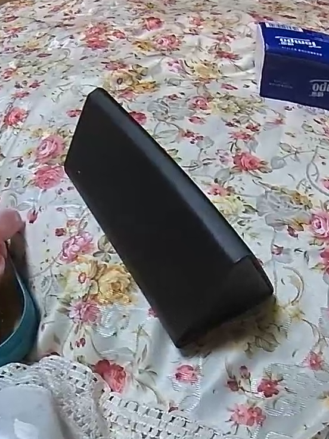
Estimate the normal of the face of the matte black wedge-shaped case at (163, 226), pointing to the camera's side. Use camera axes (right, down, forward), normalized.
[-0.78, 0.05, -0.63]
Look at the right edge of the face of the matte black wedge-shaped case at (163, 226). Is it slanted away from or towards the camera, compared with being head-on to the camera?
towards the camera
